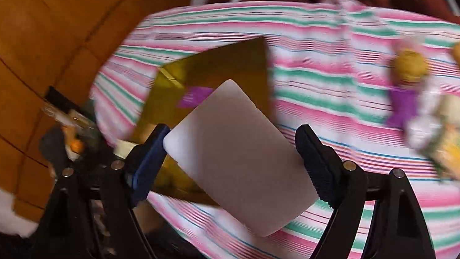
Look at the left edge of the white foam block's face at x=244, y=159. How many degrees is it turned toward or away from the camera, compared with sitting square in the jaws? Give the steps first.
Normal (right, down, forward): (-0.01, -0.07, -1.00)
Line between the fingertips: (1.00, 0.00, -0.01)
Result: 0°

